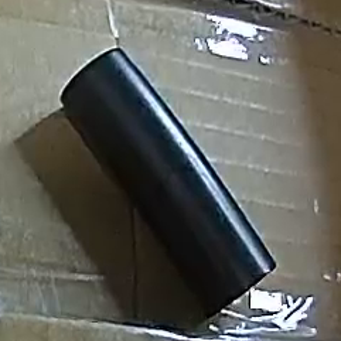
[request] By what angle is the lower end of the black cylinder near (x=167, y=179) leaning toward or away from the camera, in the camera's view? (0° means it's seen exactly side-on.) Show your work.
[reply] Ends: lower (x=243, y=297); upper (x=84, y=65)
Axis, upper to lower (right, down, forward): [0.60, 0.79, -0.13]
Result: 7° toward the camera.
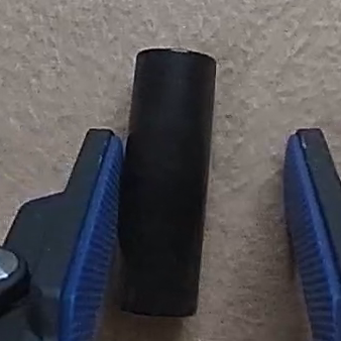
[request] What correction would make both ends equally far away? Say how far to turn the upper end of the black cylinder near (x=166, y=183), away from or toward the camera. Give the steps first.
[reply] Ends: upper (x=179, y=49); lower (x=153, y=315)
Axis, lower to upper (right, down, forward): [0.10, -0.99, -0.04]
Result: Turn it 4° away from the camera.
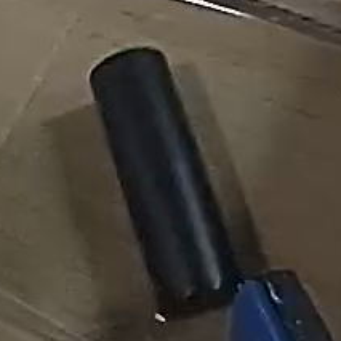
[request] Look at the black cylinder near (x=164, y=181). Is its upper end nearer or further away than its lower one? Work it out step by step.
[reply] Ends: upper (x=120, y=52); lower (x=206, y=311)
Axis, lower to upper (right, down, forward): [-0.30, -0.89, 0.34]
Result: Further away.
